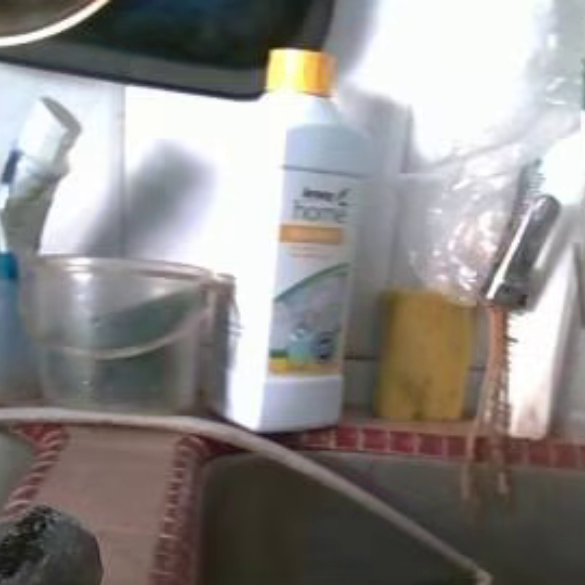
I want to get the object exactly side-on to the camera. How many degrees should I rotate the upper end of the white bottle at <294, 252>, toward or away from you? turn it away from me by 3 degrees
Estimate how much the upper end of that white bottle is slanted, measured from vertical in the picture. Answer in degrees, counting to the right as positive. 4
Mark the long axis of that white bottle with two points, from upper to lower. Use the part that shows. <309, 51> and <281, 432>
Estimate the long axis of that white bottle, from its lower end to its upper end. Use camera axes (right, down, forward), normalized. x=0.08, y=-0.99, z=-0.09
